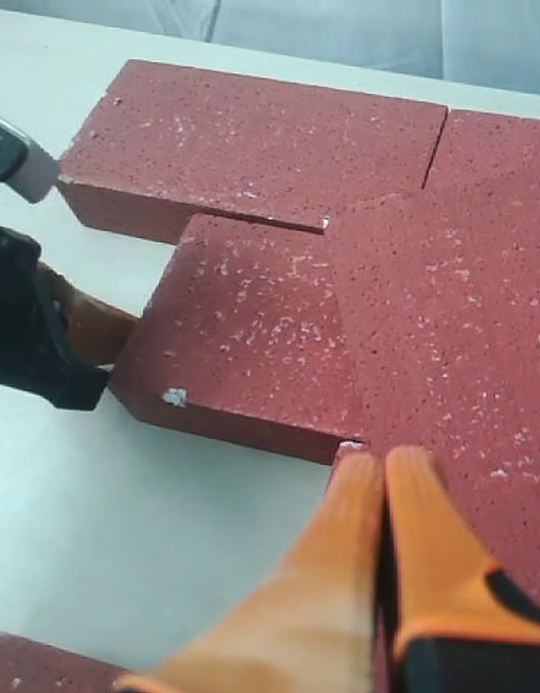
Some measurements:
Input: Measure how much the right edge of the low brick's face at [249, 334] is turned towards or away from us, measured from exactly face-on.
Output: Towards us by 15°
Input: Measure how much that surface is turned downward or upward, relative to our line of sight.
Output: Upward by 32°
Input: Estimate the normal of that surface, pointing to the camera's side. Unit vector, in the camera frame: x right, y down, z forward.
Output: [-0.21, -0.50, -0.84]
